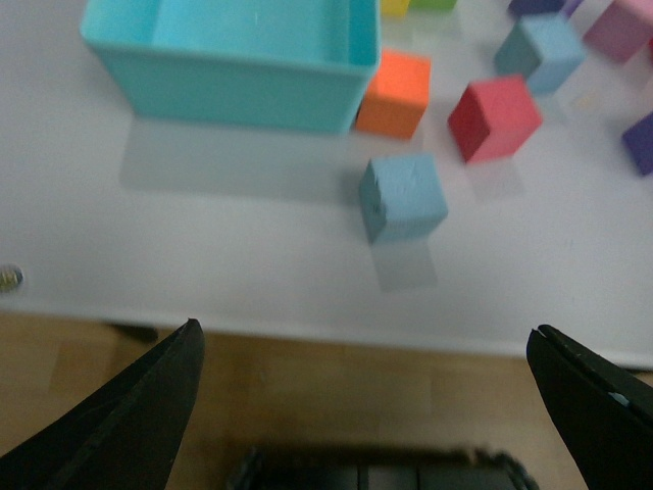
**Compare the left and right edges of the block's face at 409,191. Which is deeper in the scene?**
right

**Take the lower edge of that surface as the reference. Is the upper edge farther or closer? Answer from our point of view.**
farther

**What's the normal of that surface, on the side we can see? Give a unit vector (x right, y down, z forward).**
(0.12, -0.38, -0.92)

